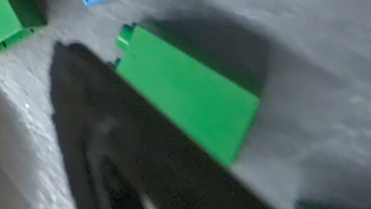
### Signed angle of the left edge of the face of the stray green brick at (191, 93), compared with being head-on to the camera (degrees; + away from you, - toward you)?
6

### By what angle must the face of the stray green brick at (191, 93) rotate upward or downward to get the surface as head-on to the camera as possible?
turn it upward by 6 degrees

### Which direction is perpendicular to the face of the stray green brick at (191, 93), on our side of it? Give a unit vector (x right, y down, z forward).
(-0.11, 0.12, -0.99)

